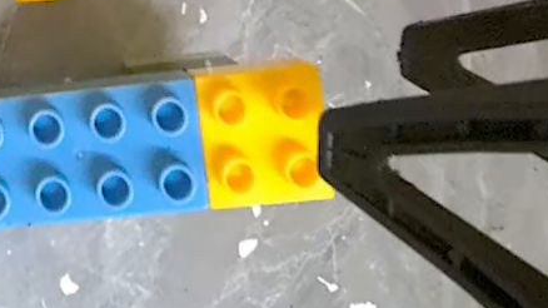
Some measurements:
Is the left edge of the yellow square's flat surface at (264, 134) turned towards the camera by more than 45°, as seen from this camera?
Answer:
No
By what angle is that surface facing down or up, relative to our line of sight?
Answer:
Down by 9°
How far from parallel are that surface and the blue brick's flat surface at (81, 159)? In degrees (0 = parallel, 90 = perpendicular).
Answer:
18°
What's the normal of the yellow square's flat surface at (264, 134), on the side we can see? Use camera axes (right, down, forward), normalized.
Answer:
[0.50, 0.16, -0.85]
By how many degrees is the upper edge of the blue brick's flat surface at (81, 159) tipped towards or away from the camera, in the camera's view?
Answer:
Towards the camera by 10°
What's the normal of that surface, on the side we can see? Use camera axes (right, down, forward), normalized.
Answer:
[0.21, 0.16, -0.96]
